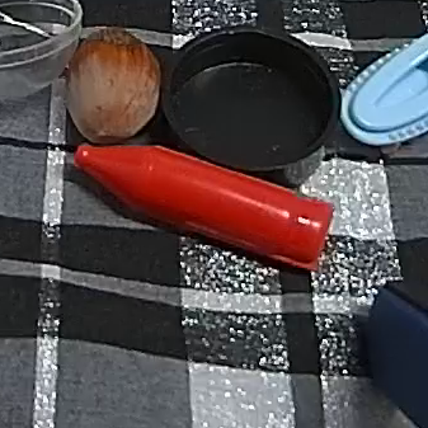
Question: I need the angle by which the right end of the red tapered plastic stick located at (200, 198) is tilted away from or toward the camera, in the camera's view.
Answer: 4° toward

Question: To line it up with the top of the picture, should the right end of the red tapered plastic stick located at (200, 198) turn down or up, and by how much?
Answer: turn it 20° up

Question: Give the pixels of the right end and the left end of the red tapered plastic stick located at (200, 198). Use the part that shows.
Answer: (324, 244) and (76, 151)

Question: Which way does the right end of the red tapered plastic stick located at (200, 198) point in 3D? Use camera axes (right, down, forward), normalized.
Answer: (0.93, 0.35, -0.05)

